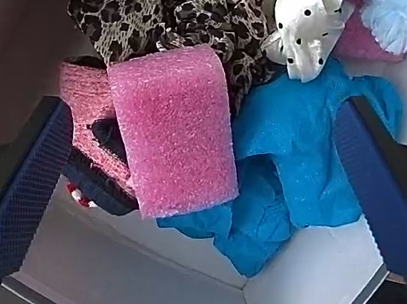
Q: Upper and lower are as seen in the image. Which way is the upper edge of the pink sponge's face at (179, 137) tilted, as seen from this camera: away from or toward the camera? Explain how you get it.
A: Normal (right, down, forward): (0.29, 0.52, -0.80)
Result: Toward the camera
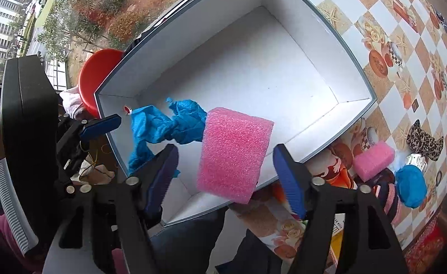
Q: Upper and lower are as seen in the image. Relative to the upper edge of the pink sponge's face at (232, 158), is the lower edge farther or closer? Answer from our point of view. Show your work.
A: Normal (right, down, forward): (-0.17, 0.22, -0.96)
Result: Farther
